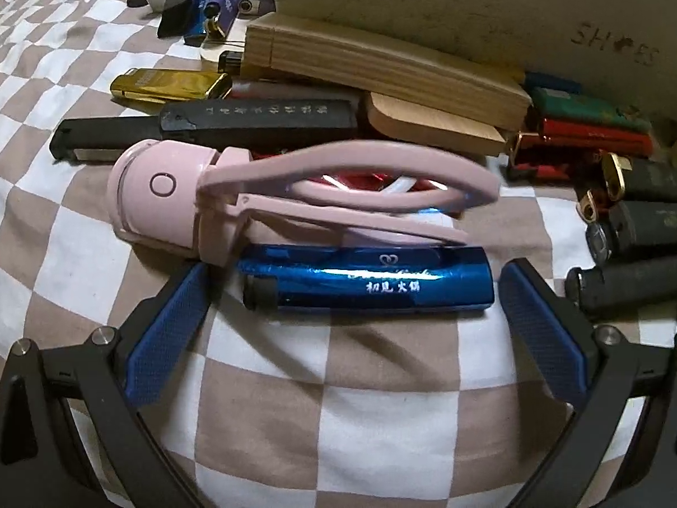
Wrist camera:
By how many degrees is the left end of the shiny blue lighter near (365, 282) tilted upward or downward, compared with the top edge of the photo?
0°

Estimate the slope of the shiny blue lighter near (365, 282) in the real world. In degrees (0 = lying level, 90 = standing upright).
0°

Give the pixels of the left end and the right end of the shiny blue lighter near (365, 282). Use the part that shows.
(237, 276) and (493, 276)

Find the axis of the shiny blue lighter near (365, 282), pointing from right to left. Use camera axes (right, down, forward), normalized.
[-1.00, -0.02, 0.02]

